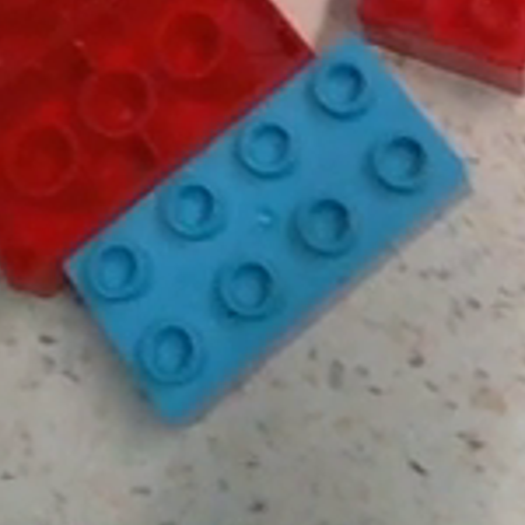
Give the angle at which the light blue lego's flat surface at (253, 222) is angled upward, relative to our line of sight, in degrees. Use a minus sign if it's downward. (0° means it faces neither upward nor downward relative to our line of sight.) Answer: 6
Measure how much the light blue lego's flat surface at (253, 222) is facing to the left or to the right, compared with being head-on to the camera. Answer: To the left by 7°.
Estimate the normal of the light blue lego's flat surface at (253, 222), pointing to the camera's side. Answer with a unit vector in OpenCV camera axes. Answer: [-0.12, -0.08, -0.99]
